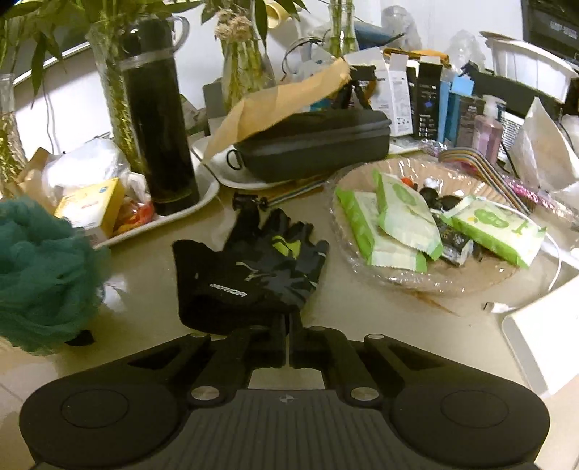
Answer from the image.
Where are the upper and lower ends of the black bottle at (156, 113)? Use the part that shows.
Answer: (144, 16) and (179, 211)
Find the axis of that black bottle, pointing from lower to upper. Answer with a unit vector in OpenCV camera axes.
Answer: x=-0.02, y=-0.80, z=-0.60
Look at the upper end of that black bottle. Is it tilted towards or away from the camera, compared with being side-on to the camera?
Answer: Towards the camera
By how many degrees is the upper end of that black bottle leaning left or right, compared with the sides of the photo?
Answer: 10 degrees left
